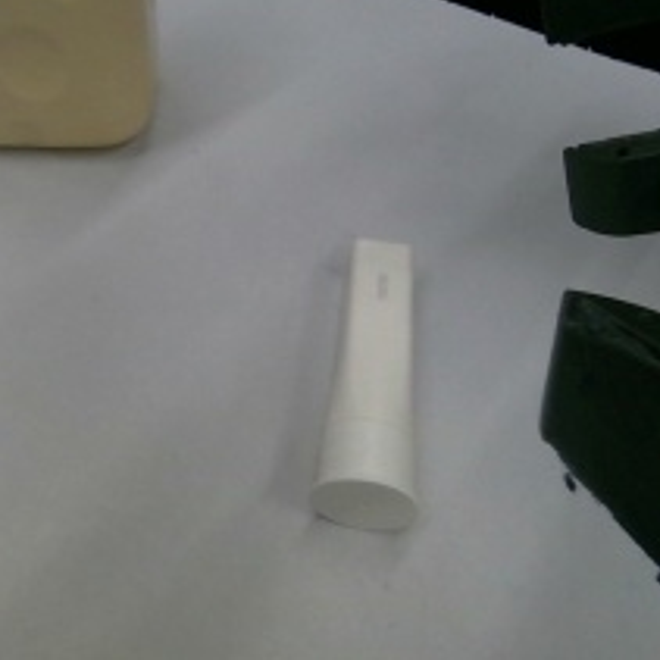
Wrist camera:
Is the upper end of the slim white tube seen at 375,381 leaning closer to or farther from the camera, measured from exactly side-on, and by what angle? farther by 38°
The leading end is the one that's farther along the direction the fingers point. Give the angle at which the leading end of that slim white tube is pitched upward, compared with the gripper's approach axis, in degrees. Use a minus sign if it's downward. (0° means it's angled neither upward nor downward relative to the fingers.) 30
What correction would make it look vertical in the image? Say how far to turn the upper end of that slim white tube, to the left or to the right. turn it left by 6°
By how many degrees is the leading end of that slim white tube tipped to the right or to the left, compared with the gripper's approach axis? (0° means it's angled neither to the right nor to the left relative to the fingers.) right by 18°
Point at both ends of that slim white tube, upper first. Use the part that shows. 389,240 and 360,528
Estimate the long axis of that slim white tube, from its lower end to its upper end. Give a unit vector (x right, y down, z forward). (0.13, -0.76, 0.64)
